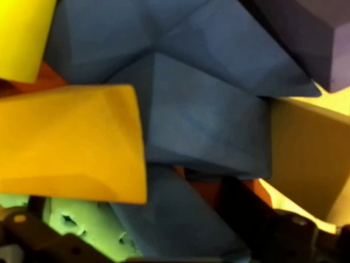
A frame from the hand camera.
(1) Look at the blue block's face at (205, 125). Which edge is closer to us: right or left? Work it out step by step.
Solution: Normal (right, down, forward): [0.58, -0.08, -0.81]
Result: The left edge
